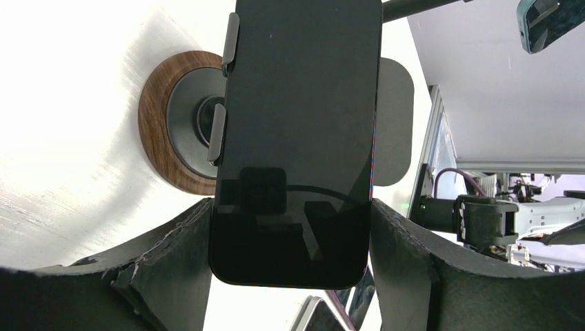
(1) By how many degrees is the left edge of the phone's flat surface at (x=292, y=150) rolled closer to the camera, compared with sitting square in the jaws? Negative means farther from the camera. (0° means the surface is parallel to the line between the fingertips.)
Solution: 0
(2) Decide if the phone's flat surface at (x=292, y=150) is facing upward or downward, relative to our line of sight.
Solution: Upward
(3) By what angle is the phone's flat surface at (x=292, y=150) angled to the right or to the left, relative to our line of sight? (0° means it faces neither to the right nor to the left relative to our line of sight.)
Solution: To the left by 1°
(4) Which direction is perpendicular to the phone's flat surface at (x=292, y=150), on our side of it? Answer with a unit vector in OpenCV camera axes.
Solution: x=-0.01, y=-0.10, z=-0.99
